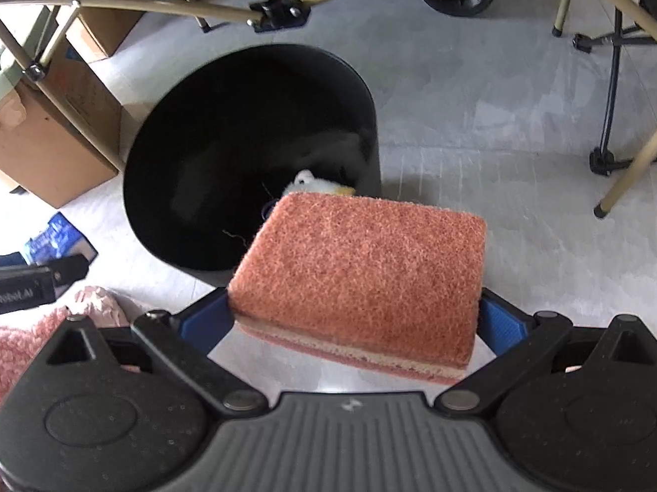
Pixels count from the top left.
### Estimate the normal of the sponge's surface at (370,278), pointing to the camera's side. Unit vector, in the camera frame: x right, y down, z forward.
[-0.11, -0.64, -0.76]

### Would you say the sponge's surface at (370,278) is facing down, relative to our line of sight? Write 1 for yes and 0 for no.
0

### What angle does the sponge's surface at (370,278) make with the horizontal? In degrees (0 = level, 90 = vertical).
21 deg.

